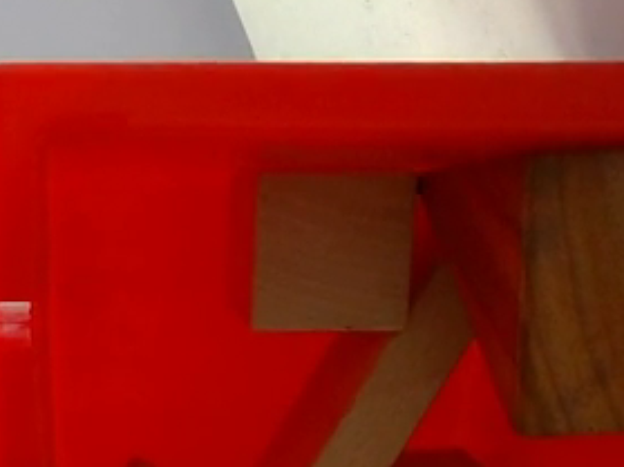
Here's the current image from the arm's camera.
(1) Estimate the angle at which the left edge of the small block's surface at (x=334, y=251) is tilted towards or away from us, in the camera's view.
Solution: 17° towards
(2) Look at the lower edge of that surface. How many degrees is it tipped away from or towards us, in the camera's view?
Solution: 3° towards
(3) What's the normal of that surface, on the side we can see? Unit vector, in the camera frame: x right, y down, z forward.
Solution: [0.27, -0.06, -0.96]
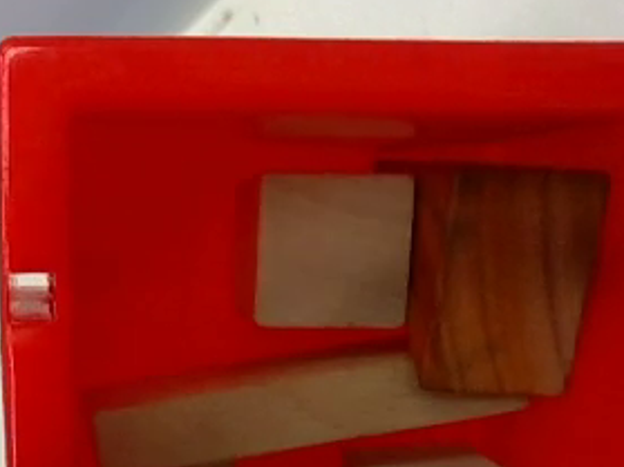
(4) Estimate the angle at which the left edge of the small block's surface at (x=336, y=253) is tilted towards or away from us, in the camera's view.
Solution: 12° towards
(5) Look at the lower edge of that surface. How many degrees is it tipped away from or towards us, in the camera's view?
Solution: 4° away
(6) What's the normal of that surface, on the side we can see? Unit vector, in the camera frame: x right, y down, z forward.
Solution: [0.18, 0.05, -0.98]
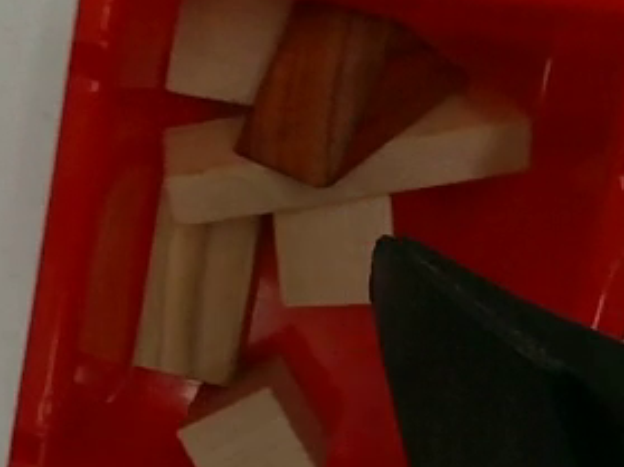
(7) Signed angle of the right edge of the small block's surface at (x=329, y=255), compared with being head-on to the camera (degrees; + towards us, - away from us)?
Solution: 7
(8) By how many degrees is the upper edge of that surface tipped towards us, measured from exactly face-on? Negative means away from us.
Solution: 17
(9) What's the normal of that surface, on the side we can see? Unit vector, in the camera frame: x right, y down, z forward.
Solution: [-0.14, 0.27, -0.95]
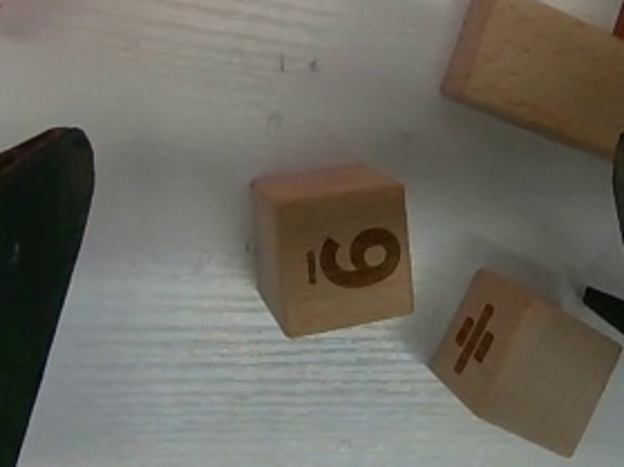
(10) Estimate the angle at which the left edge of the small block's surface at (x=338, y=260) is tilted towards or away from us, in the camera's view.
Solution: 17° towards
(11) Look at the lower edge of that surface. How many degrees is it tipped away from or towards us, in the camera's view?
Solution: 14° away
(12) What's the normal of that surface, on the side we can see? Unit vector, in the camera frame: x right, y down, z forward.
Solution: [0.25, 0.21, -0.95]
